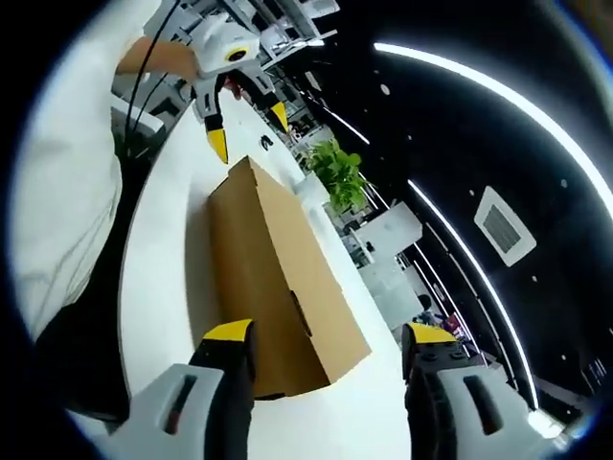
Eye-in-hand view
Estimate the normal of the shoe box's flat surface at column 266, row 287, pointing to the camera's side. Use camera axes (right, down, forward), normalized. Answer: (-0.51, -0.35, -0.78)
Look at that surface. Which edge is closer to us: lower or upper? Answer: the lower edge
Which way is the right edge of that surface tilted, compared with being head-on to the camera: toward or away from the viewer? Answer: toward the viewer
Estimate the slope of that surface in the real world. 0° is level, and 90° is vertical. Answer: 88 degrees
